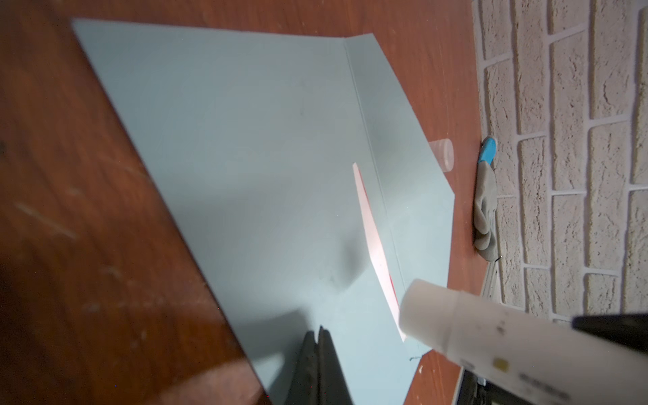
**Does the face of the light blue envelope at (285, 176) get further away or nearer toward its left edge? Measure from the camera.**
Nearer

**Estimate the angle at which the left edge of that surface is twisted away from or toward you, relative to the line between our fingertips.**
45 deg toward me

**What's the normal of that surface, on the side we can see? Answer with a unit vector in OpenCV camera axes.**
x=0.73, y=-0.05, z=-0.68

